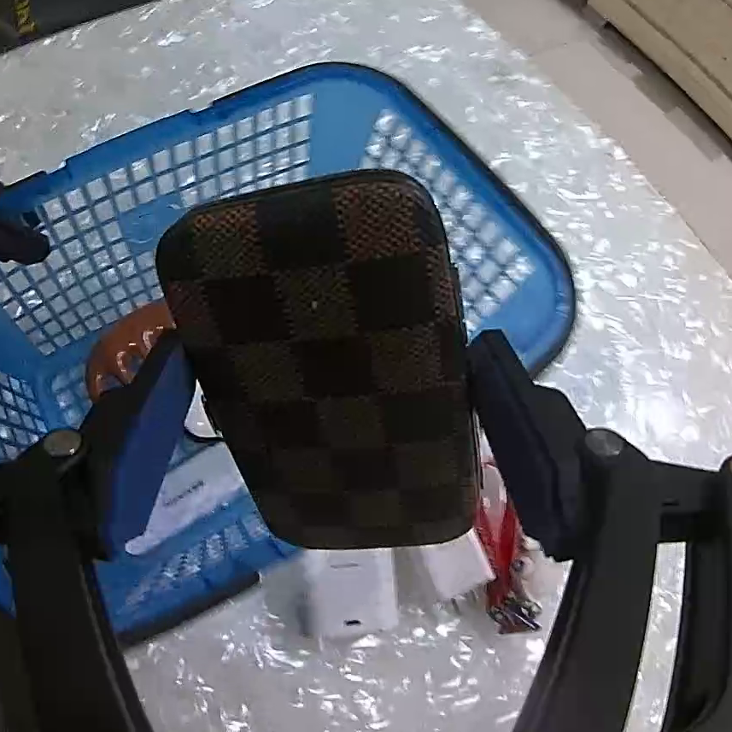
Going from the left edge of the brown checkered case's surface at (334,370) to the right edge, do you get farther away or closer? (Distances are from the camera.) closer
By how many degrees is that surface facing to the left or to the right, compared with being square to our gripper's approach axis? 9 deg left
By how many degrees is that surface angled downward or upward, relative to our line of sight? 33 deg down
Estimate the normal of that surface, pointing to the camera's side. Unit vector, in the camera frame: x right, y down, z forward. [-0.11, 0.53, -0.84]
